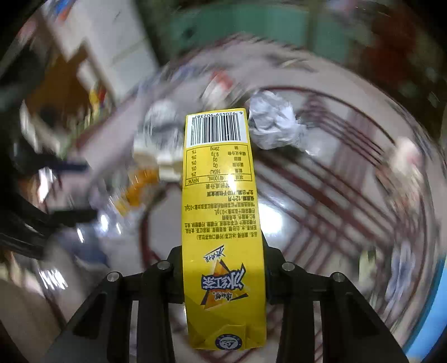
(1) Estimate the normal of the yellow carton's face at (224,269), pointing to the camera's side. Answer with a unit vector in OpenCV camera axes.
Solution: [-0.04, -0.41, -0.91]
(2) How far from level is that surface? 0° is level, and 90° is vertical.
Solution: 5 degrees
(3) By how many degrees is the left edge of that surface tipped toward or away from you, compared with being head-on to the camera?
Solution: 2 degrees away from me
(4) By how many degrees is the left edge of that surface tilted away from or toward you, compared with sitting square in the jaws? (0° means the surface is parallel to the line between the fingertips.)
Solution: 2 degrees away from me
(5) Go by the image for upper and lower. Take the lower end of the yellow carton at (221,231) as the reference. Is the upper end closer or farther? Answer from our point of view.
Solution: farther
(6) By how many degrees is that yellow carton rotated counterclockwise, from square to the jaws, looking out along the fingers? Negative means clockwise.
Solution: 3
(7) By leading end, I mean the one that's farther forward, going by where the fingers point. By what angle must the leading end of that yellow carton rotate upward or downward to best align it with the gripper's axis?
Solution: turn it 55 degrees downward
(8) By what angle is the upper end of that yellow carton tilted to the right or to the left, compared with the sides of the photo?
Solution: 2 degrees to the left
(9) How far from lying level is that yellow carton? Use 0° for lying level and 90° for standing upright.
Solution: 4 degrees
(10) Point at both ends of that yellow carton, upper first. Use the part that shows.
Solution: (217,108) and (226,351)
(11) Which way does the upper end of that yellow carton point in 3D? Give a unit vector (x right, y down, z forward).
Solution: [-0.04, -0.92, 0.39]
